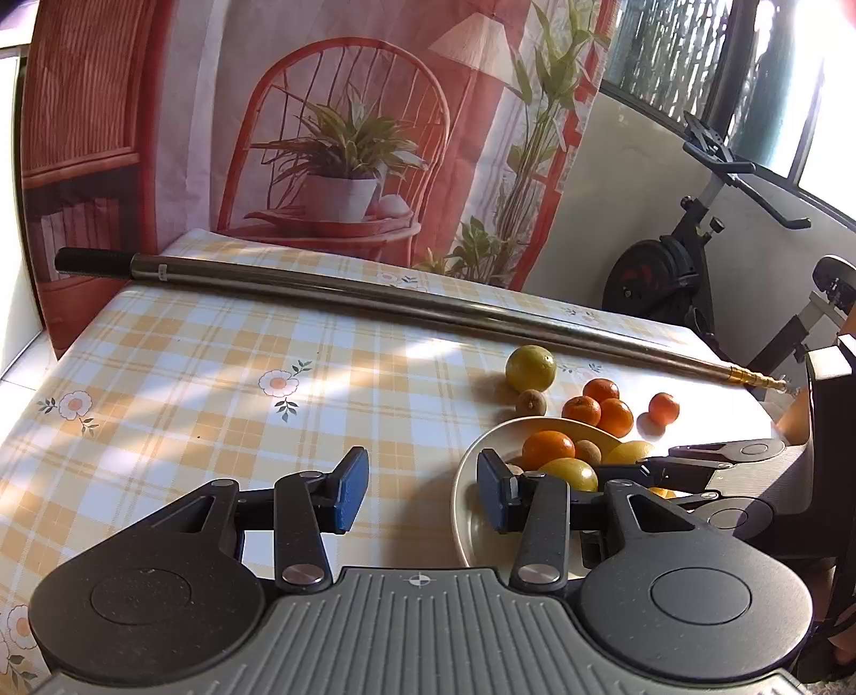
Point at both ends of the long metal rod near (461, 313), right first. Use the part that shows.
(784, 391) and (130, 263)

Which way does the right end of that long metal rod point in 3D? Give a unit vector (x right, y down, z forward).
x=0.96, y=0.16, z=0.22

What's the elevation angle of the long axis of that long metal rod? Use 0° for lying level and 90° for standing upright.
0 degrees

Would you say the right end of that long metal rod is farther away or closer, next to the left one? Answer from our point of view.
Farther away

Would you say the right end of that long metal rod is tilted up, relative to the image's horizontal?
No

